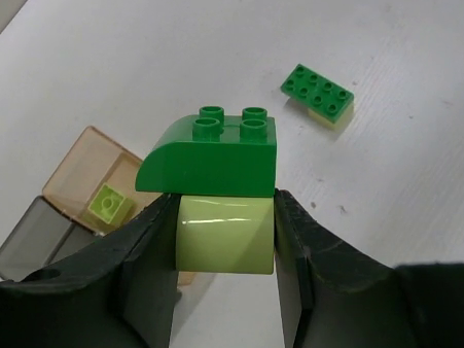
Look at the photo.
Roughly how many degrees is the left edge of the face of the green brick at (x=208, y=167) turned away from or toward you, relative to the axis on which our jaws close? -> 7° away.
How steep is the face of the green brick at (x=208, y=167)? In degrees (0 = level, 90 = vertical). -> 31°.
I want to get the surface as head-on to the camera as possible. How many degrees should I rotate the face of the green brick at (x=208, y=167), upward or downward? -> Turn it 15° up.
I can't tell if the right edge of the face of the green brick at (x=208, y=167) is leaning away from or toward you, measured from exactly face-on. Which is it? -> Toward.
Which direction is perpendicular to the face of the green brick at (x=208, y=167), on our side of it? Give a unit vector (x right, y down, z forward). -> [-0.14, 0.27, -0.95]
